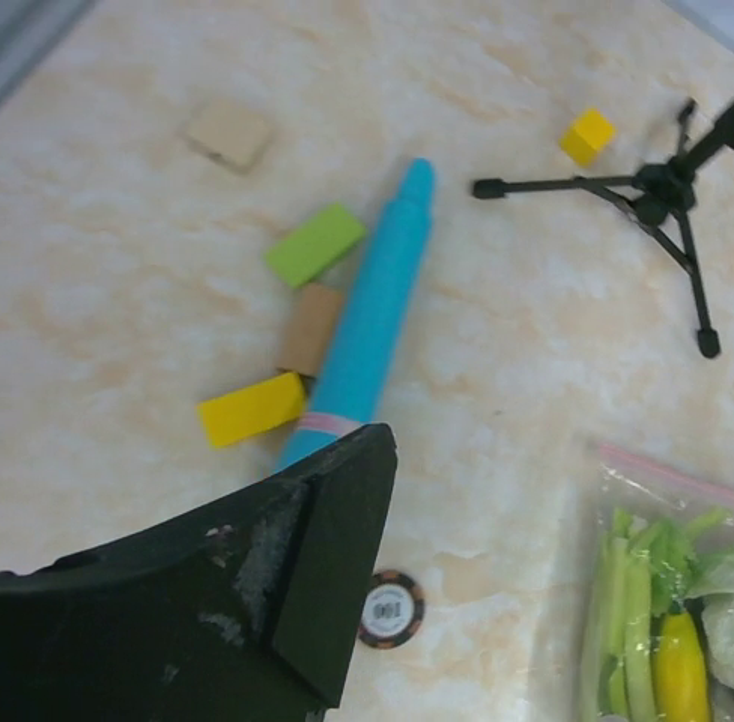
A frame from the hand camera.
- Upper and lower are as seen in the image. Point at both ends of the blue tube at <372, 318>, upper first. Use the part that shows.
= <429, 162> and <313, 478>
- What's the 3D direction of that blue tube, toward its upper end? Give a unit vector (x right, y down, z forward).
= [0.31, -0.90, 0.30]
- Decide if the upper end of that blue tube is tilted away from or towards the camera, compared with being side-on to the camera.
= Away
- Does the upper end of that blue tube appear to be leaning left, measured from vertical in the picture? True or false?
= False
